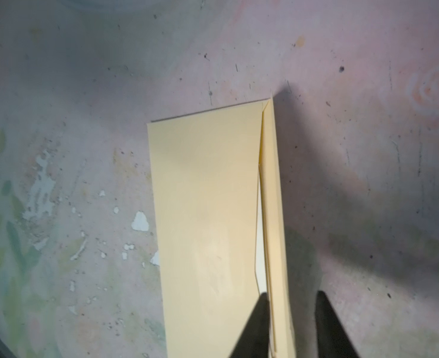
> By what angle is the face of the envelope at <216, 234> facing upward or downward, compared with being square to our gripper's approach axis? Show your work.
Normal (right, down, forward): (-0.62, 0.02, -0.79)
Fingers: (0.29, -0.42, 0.86)
Result: Upward by 24°.
